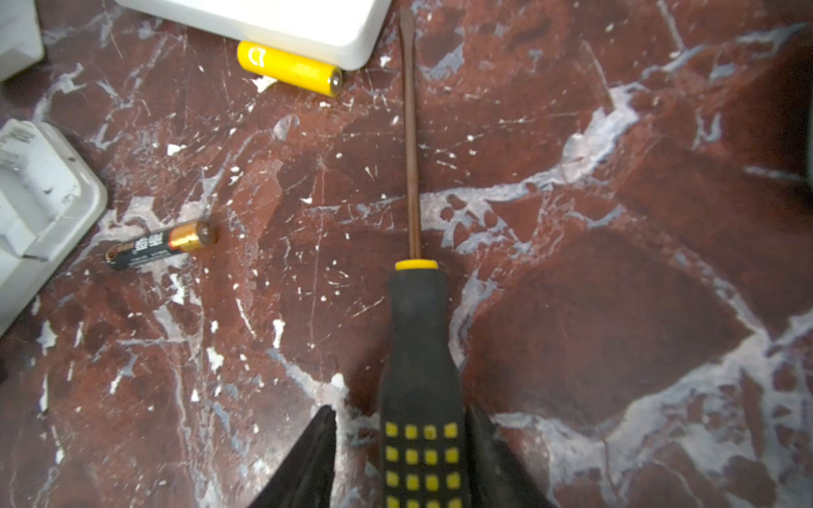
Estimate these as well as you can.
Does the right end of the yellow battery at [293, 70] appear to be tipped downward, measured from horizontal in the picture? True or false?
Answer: true
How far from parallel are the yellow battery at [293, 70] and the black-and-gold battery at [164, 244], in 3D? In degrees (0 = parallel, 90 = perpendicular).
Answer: 36°
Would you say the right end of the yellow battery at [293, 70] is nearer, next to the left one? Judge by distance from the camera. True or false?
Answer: true
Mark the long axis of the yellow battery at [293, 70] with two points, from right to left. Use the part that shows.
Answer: [342, 85] and [237, 51]
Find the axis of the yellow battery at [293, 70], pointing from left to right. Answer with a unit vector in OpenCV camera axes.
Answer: (0.93, 0.36, -0.12)
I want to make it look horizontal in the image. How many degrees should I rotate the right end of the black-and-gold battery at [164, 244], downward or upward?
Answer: turn it 18° downward
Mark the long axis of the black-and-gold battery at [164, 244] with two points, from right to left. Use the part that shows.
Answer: [212, 228] and [106, 262]
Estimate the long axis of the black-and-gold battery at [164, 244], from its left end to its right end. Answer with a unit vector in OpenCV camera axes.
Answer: (0.96, -0.26, -0.05)
